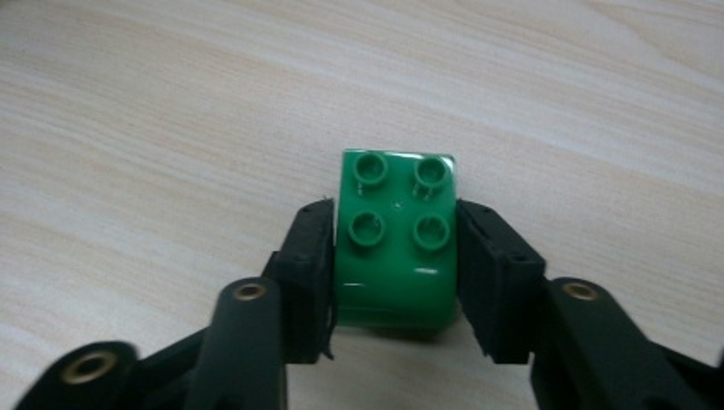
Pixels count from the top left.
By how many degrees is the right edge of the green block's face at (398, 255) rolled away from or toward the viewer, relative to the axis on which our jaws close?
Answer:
1 deg away from the viewer
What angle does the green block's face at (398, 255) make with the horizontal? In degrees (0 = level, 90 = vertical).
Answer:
4 deg
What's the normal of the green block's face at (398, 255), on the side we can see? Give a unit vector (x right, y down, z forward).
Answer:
(0.03, -0.25, -0.97)
